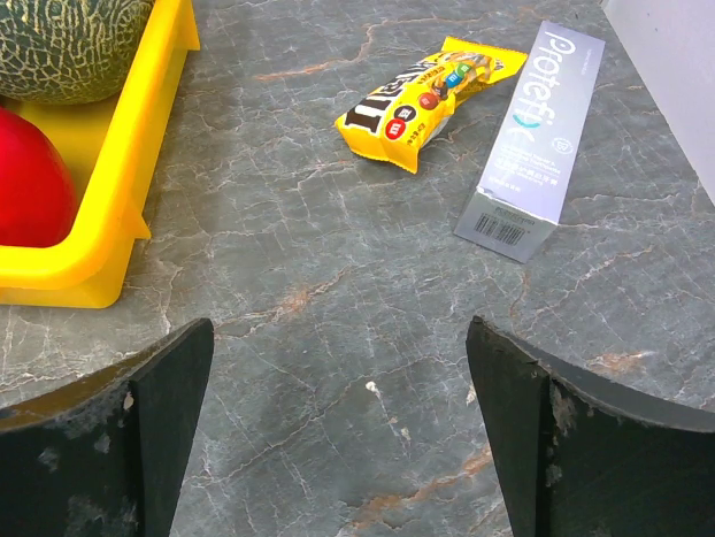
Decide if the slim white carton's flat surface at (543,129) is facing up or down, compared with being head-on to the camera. Up.
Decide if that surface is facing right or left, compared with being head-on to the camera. Right.
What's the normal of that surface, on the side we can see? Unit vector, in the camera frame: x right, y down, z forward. (0.12, -0.49, -0.86)
